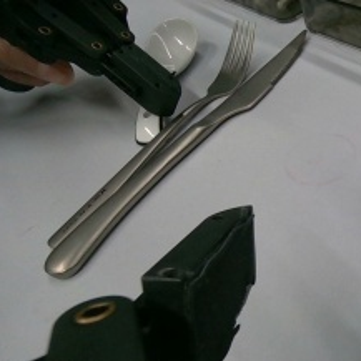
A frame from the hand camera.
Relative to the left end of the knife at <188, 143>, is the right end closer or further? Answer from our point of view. Further.
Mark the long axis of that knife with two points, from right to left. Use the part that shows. <310, 39> and <43, 269>
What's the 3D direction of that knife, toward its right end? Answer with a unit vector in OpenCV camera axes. [0.68, -0.69, 0.25]
